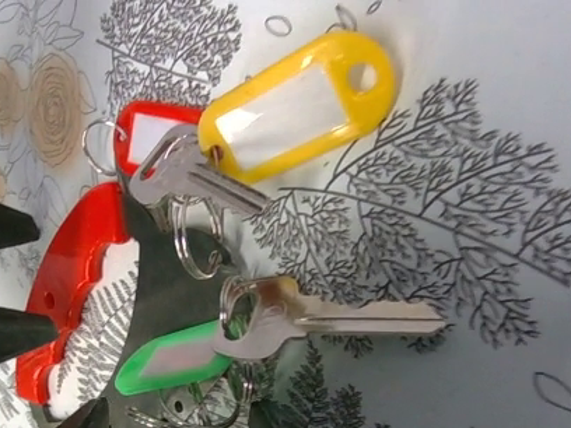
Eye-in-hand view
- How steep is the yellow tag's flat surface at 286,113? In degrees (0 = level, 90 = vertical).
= 25°
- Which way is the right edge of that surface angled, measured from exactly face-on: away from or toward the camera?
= toward the camera
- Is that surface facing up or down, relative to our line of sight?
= down
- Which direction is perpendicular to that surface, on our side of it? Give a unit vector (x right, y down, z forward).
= x=-0.39, y=0.38, z=-0.84
